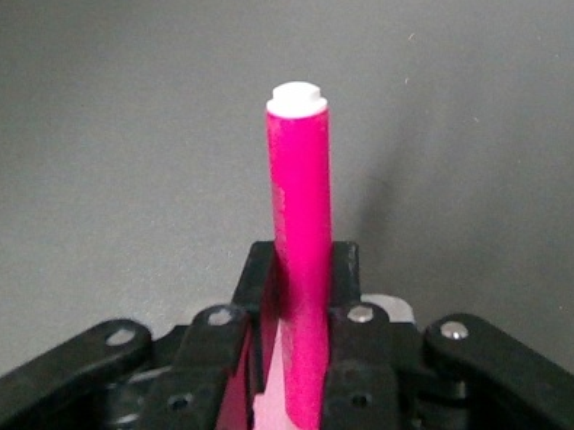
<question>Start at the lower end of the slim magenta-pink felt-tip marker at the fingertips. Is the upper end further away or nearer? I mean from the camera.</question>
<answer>Nearer</answer>
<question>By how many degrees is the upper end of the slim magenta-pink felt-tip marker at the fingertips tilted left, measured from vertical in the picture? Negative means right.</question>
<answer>2</answer>
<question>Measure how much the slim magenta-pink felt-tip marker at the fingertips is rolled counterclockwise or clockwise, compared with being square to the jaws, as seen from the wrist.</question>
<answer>0°</answer>
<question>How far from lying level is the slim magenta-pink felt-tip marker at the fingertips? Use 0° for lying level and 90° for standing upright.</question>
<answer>10°</answer>
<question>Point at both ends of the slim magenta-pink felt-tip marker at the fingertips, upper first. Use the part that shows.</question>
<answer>(x=298, y=83) and (x=309, y=429)</answer>
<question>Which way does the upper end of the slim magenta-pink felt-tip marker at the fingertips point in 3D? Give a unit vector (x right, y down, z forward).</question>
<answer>[-0.04, -0.91, -0.42]</answer>
